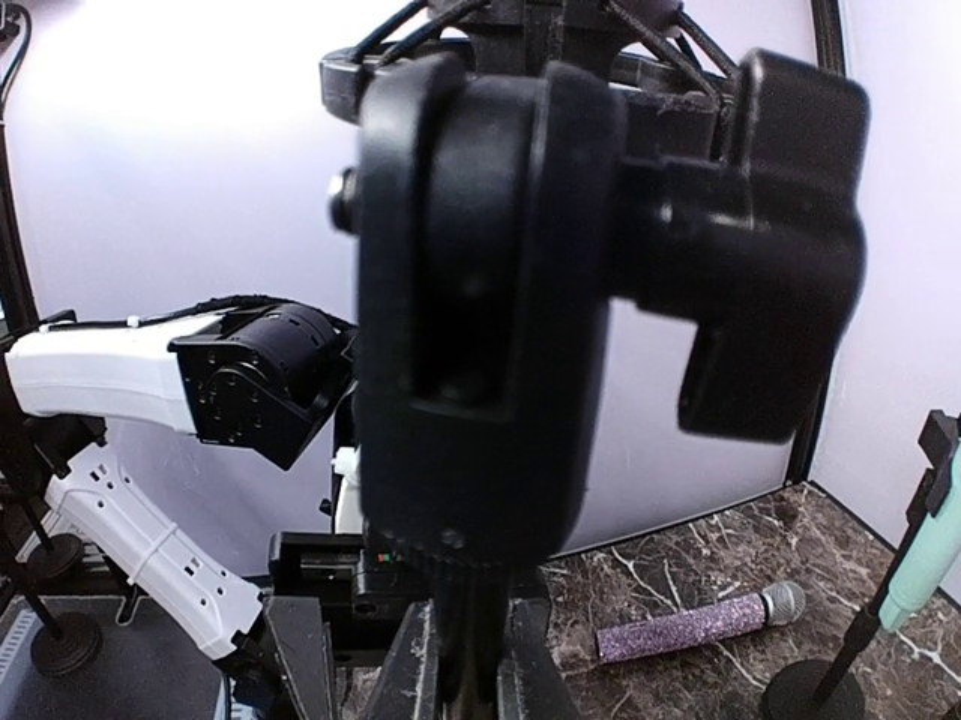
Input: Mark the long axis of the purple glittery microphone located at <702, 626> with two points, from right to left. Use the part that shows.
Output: <804, 596> and <598, 648>
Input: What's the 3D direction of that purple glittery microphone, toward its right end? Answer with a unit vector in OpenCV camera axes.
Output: (0.99, -0.13, -0.02)
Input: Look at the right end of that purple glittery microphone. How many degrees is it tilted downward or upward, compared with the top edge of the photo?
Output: up by 14°
